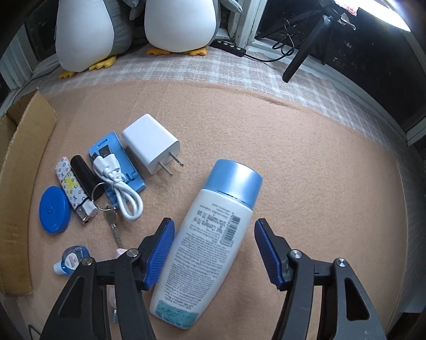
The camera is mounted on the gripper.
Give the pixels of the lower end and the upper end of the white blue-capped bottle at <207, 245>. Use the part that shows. <169, 323> and <241, 164>
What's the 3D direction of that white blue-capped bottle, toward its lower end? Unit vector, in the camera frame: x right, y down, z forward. (-0.40, 0.86, -0.32)
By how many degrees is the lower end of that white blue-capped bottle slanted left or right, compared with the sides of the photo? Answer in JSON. {"direction": "left", "degrees": 24}
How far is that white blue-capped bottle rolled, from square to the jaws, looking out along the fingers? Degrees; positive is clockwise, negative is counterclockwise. 27
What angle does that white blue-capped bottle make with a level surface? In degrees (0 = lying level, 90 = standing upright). 5°.
